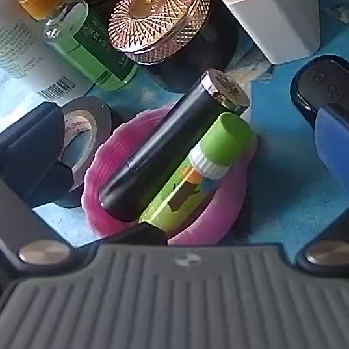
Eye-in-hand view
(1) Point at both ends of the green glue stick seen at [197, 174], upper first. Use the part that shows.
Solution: [241, 118] and [152, 230]
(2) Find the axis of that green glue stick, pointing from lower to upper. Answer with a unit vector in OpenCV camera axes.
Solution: (0.47, -0.64, -0.61)
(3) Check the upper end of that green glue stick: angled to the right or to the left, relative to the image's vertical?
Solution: Right
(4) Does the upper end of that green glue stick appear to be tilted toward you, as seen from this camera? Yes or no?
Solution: Yes
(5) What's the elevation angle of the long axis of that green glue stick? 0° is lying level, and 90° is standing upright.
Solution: 26 degrees
